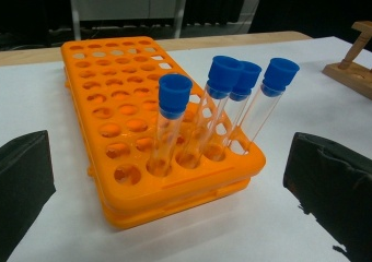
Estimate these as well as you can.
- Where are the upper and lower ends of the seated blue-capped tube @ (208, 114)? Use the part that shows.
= (231, 57) and (185, 167)
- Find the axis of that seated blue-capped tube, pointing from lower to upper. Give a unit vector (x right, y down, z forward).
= (0.23, -0.67, -0.71)
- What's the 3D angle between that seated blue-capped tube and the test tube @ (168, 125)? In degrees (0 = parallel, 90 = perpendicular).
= 2°
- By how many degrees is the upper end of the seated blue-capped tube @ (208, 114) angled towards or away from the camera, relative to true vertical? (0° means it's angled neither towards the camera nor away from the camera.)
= 4° towards
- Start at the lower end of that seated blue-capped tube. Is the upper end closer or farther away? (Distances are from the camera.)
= Closer
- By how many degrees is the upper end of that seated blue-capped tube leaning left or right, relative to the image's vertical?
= 23° right
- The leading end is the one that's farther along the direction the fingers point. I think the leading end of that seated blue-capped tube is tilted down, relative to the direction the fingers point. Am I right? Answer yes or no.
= Yes
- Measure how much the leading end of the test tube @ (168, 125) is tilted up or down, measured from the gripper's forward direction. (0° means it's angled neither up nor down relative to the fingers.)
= 58° down
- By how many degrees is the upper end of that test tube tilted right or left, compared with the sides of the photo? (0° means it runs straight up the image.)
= 12° right
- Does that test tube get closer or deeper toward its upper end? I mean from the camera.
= Closer
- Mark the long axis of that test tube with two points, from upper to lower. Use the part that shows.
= (179, 74) and (157, 175)
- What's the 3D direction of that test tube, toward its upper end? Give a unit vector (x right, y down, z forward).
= (0.20, -0.65, -0.73)
